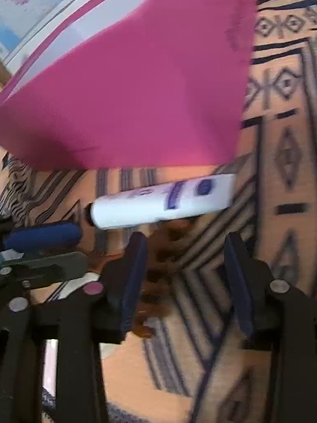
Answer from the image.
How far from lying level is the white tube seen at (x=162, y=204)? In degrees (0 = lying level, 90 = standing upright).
6 degrees
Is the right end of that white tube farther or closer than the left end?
closer
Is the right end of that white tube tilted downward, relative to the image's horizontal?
nope
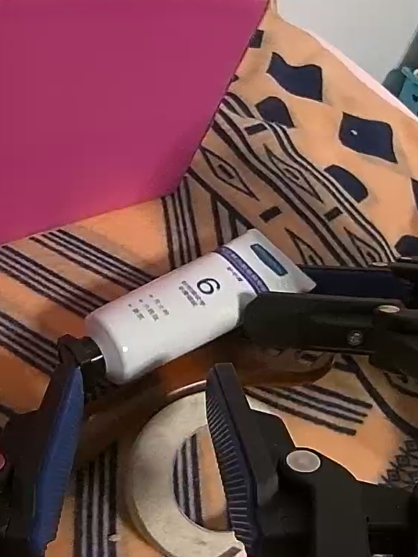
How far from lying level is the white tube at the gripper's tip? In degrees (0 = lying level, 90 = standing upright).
1 degree
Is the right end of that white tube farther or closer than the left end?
farther
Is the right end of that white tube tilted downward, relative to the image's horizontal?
nope
